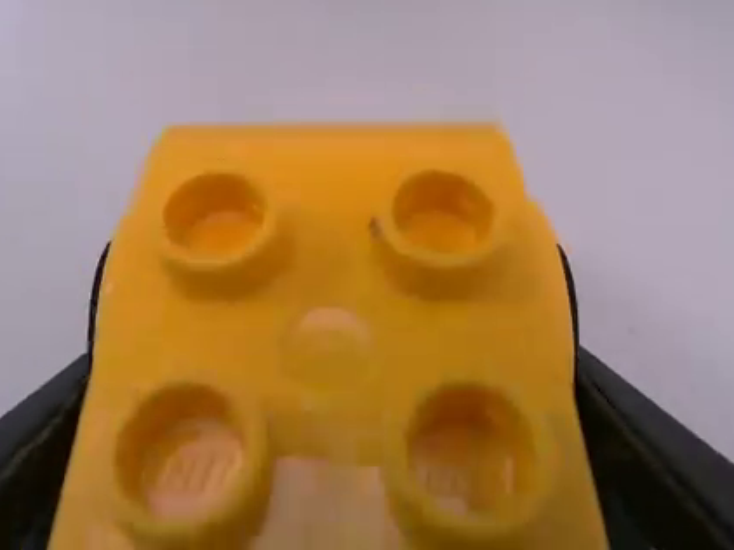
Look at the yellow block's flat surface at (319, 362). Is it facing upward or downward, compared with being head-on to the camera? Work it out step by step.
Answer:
Normal (right, down, forward): x=0.03, y=-0.37, z=-0.93
Result: Up.
